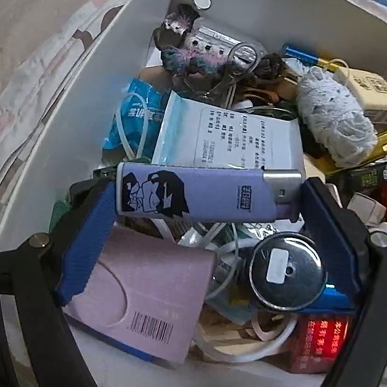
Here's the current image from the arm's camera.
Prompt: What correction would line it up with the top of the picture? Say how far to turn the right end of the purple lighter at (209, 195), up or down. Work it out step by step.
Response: Ends: right (303, 197); left (115, 187)
Result: Turn it up by 3 degrees.

